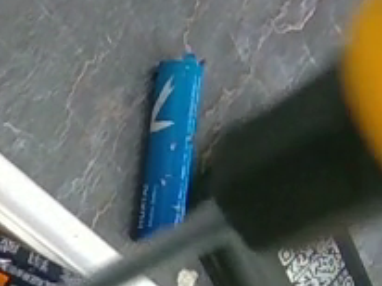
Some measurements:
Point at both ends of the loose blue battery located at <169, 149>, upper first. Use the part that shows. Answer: <181, 52> and <158, 240>
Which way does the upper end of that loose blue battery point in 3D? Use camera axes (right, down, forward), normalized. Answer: (0.08, -0.97, 0.23)
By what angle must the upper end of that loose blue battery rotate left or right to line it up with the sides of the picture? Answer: turn it left by 7°
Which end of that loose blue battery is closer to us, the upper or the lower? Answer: lower
